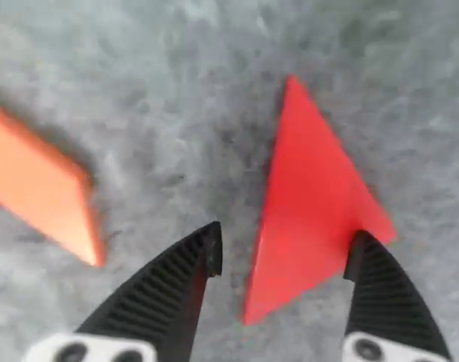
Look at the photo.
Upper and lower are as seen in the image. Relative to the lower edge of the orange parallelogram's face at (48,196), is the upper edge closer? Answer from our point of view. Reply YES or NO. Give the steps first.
Normal (right, down, forward): [-0.07, 0.30, -0.95]
Result: YES
